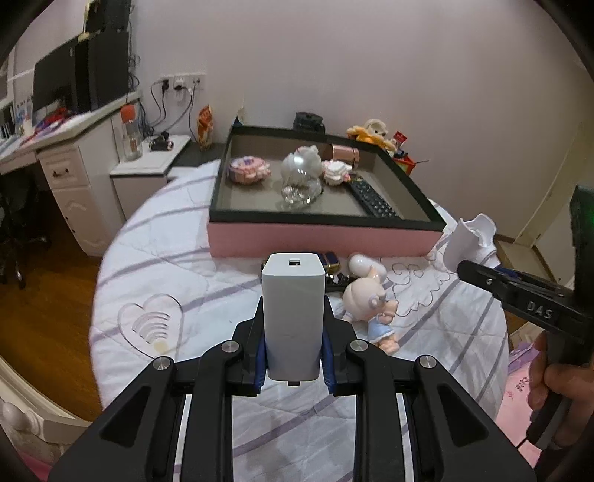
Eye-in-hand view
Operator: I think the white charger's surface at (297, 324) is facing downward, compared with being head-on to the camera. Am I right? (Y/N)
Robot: Y
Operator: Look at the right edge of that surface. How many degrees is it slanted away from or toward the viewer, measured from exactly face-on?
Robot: 6° away
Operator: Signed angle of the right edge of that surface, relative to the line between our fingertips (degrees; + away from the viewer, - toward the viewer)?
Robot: 3
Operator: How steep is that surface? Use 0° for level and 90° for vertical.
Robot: 51°
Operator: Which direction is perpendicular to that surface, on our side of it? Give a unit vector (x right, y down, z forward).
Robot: x=0.09, y=0.13, z=-0.99
